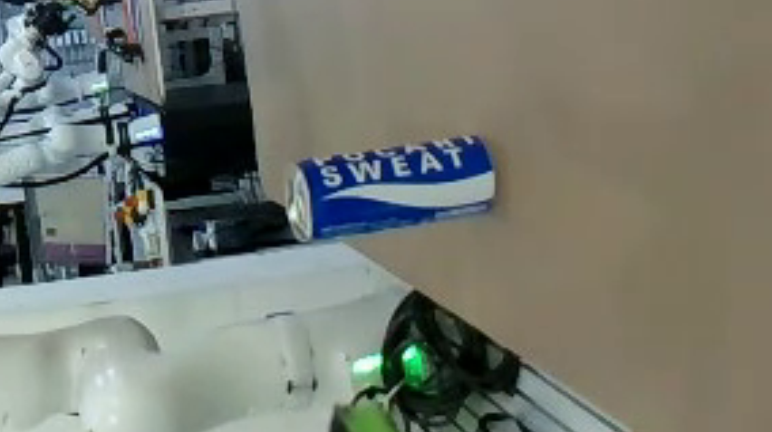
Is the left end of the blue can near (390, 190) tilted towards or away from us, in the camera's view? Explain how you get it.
Ends: left (287, 209); right (493, 170)
Axis, right to left (right, down, forward): [-0.96, 0.17, -0.23]
Result: Towards

